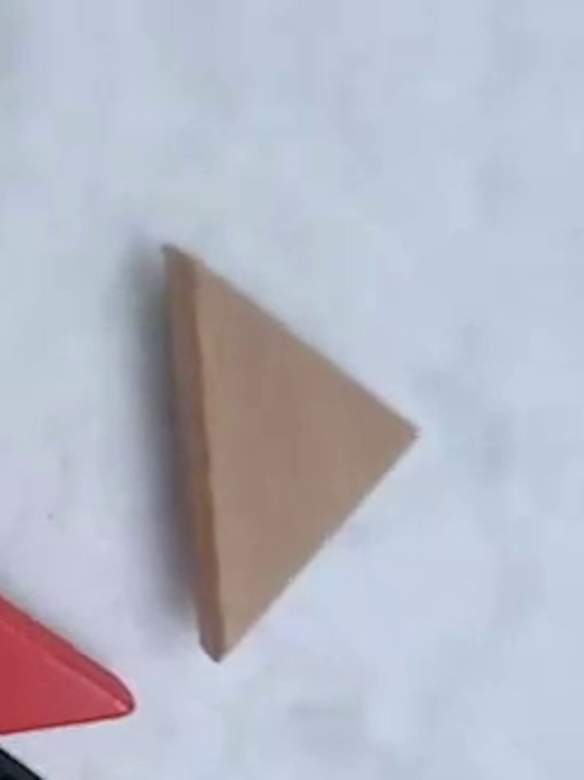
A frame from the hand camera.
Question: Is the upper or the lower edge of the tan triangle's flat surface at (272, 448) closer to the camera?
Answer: Upper

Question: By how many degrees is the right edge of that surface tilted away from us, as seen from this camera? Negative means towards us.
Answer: 20

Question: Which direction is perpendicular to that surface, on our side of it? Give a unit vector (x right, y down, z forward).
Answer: [0.36, 0.14, -0.92]

